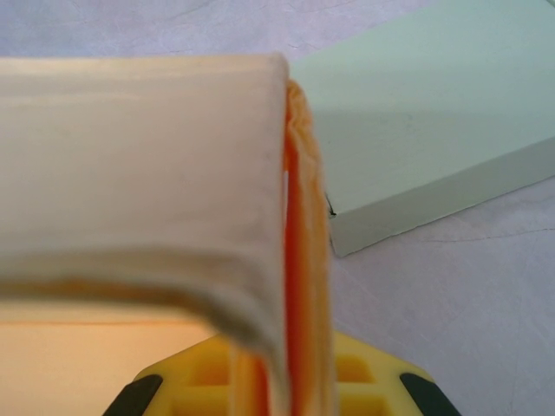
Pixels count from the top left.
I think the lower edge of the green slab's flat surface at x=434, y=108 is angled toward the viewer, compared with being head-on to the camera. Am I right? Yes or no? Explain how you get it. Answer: Normal (right, down, forward): [-0.24, -0.43, -0.87]
Result: yes
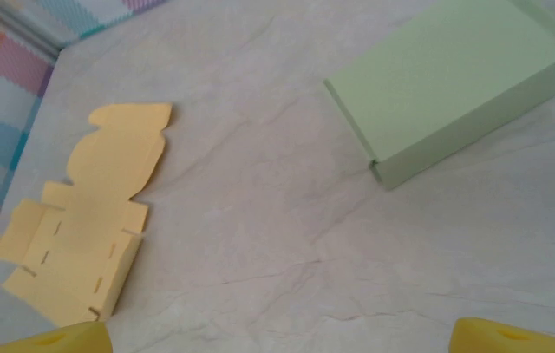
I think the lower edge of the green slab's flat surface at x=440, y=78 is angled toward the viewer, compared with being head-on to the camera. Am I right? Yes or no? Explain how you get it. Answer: Normal (right, down, forward): [-0.47, -0.38, -0.79]
Result: yes
